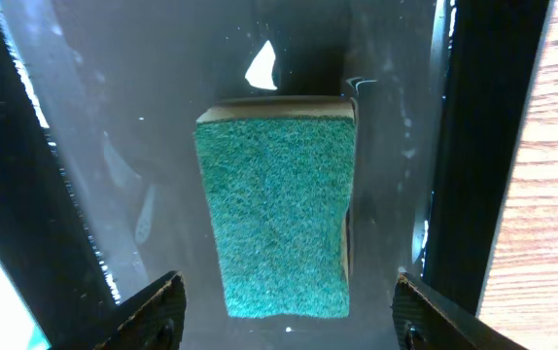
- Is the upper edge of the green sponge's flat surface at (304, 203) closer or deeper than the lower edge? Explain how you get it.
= Normal (right, down, forward): (-0.17, 0.42, -0.89)
Result: closer
